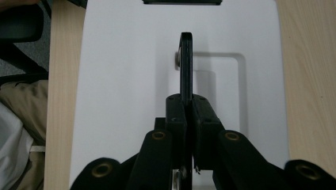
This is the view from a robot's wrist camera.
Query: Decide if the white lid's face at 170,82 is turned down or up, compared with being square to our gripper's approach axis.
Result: up
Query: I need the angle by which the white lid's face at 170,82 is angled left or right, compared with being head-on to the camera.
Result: 0 degrees
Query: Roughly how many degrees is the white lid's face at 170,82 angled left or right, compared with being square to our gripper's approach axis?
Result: 2 degrees left
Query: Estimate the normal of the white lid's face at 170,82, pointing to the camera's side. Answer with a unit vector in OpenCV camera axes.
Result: (-0.02, -0.06, -1.00)
